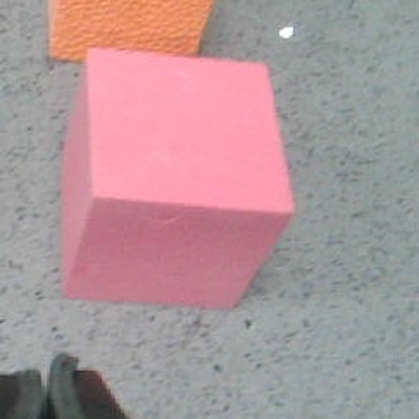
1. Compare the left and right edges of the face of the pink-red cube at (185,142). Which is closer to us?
Left.
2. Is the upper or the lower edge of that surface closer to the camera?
Lower.
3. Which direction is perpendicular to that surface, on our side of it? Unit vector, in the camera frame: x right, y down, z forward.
(0.27, -0.56, -0.78)
